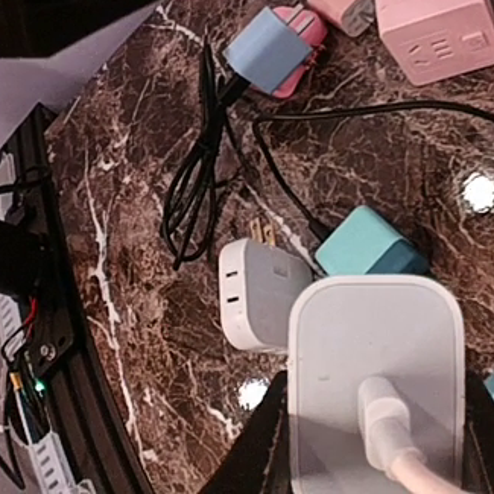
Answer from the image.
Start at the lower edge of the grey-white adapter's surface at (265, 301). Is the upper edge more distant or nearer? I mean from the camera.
More distant.
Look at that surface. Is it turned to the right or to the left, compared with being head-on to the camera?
Right.
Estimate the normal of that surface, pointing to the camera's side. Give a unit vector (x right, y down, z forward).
x=0.78, y=-0.25, z=-0.57
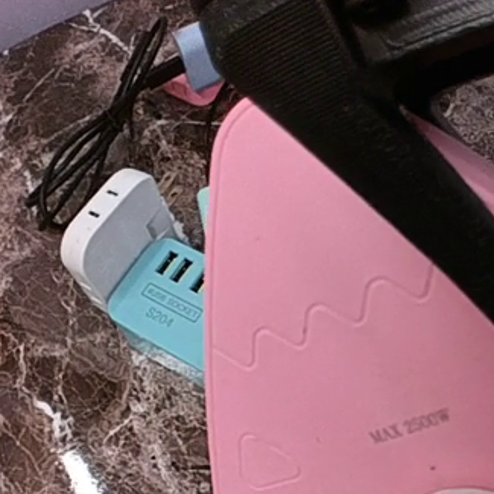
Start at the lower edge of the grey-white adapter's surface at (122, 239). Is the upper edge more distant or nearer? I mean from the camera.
Nearer.
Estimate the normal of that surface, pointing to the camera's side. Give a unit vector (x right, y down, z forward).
x=0.79, y=0.35, z=-0.50
